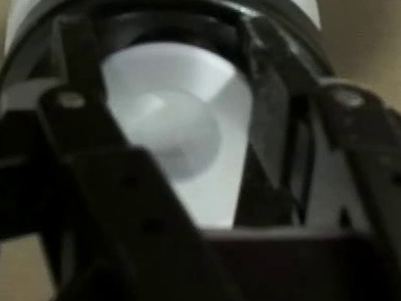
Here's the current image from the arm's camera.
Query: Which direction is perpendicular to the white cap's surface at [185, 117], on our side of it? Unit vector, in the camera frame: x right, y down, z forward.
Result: [0.11, 0.37, -0.92]
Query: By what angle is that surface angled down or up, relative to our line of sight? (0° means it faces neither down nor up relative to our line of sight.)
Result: Down by 20 degrees.
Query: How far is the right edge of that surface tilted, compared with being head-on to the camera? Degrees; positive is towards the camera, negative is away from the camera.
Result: -6
